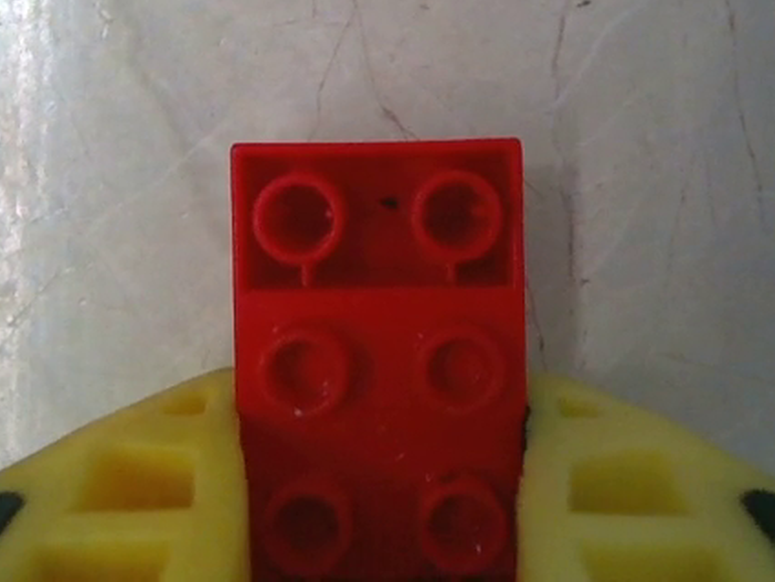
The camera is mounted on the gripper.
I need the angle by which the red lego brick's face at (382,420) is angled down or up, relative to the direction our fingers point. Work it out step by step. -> Normal (right, down, forward): x=0.02, y=0.19, z=-0.98
Fingers: x=-0.02, y=-0.61, z=0.79
Result: 27° up
